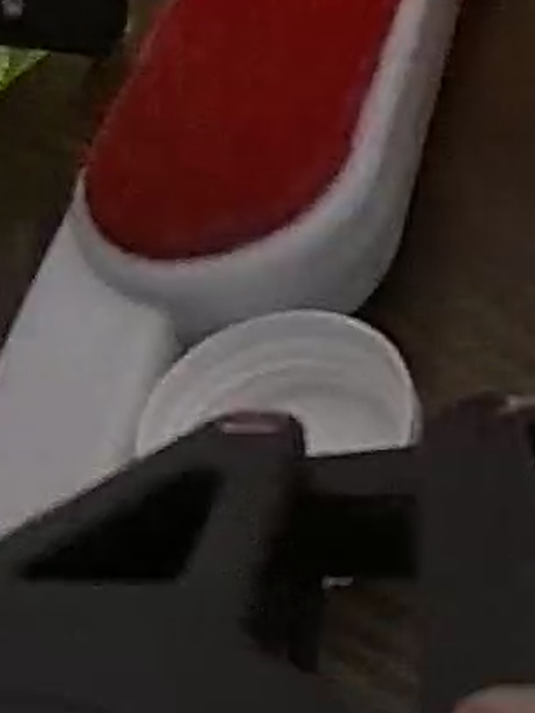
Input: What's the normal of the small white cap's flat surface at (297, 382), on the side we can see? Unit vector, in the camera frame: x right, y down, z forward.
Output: (-0.28, -0.64, -0.71)
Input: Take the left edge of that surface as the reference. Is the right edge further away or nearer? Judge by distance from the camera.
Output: nearer
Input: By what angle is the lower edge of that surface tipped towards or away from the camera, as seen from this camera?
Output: 41° towards
